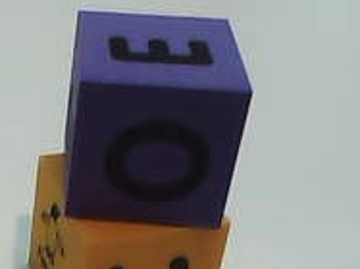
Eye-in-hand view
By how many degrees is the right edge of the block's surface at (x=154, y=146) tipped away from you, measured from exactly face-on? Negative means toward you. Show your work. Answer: Normal (right, down, forward): [0.10, 0.53, -0.84]
Result: 5
